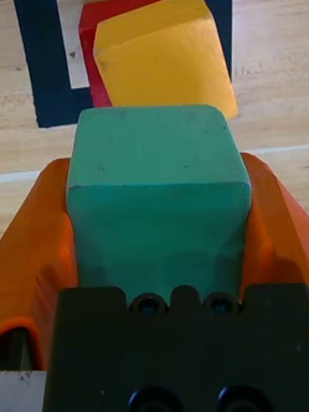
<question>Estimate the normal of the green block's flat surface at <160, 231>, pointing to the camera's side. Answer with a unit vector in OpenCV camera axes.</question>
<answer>(0.05, 0.55, -0.83)</answer>
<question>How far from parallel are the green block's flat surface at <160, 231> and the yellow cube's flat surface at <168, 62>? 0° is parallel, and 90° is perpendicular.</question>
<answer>2°</answer>
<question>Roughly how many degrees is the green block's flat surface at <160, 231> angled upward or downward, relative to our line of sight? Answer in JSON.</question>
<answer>{"direction": "down", "degrees": 37}</answer>
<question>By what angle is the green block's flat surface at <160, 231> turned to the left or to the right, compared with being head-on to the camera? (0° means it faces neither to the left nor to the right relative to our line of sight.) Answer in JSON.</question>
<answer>{"direction": "right", "degrees": 5}</answer>
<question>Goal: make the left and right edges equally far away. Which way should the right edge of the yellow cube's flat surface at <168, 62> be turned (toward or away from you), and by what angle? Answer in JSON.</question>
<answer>{"turn": "toward", "degrees": 5}</answer>
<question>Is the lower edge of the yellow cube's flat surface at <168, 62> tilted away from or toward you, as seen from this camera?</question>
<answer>away</answer>
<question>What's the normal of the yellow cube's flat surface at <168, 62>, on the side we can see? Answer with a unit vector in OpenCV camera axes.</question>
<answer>(0.05, 0.59, -0.81)</answer>
